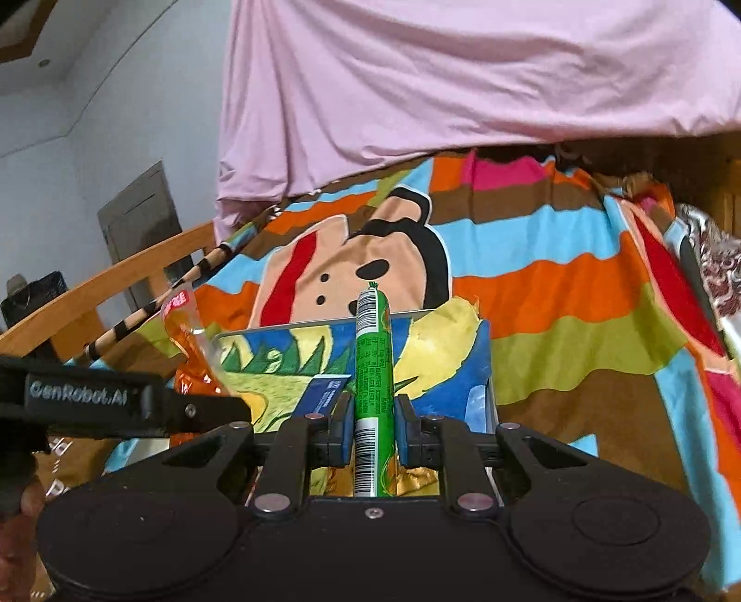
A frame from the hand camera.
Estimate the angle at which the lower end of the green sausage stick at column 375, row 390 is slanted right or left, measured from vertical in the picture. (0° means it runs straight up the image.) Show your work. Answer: Ends: lower column 375, row 497; upper column 374, row 282
Result: 0°
